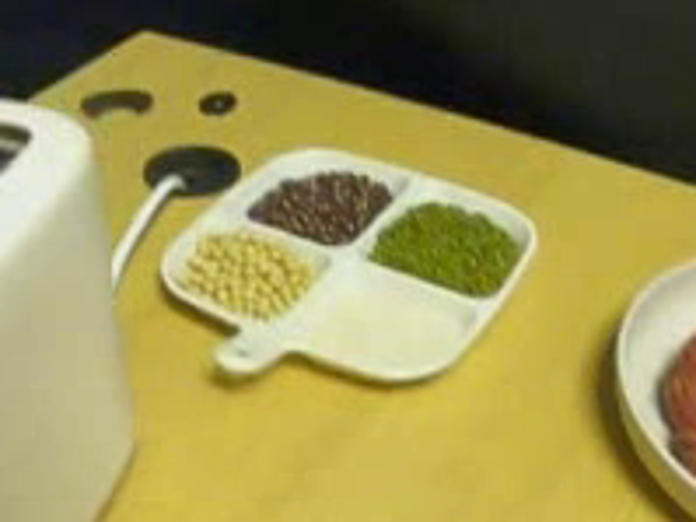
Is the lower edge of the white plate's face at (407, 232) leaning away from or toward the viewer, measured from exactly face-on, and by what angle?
54° toward.
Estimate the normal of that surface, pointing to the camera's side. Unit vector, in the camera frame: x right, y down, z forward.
(0.04, -0.79, -0.62)
